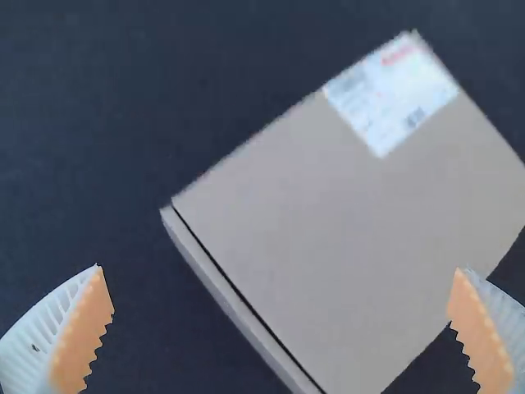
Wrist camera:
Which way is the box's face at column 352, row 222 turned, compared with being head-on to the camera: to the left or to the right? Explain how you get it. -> Normal (right, down, forward): (0.08, -0.25, -0.97)
Result: To the right
